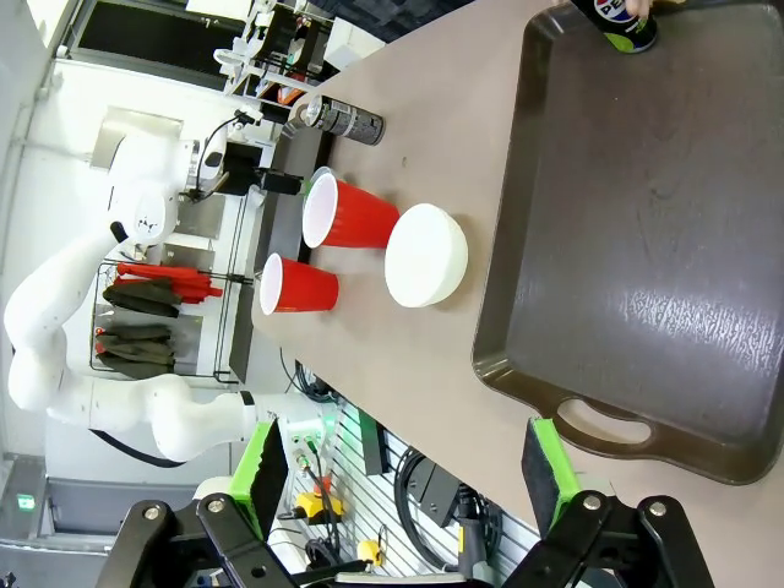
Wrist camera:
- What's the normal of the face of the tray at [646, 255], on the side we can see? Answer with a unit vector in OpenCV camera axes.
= x=-0.82, y=-0.11, z=-0.56
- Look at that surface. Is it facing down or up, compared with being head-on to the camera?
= up
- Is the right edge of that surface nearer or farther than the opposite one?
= nearer
